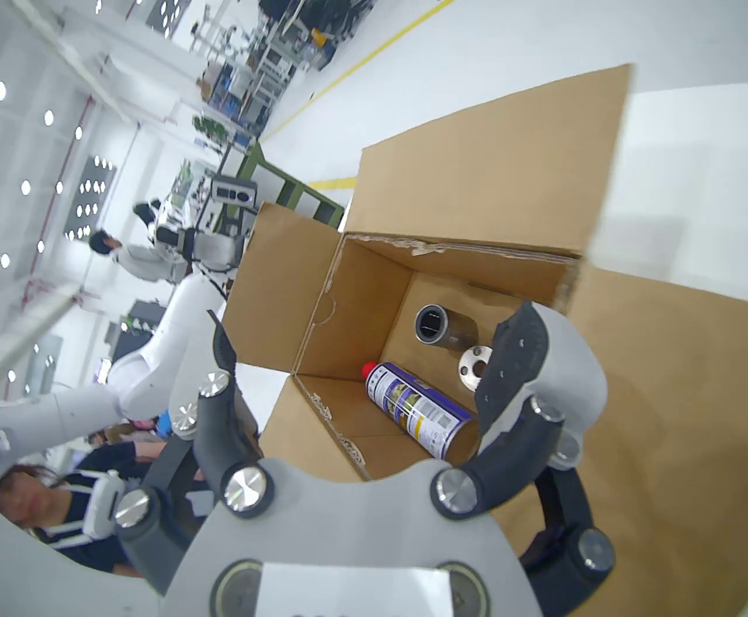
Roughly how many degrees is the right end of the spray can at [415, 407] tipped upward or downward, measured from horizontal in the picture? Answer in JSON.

{"direction": "down", "degrees": 38}

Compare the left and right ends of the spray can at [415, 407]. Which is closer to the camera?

right

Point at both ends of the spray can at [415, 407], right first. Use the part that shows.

[474, 453] and [363, 367]

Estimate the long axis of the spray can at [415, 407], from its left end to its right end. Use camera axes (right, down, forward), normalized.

(0.56, 0.25, -0.79)

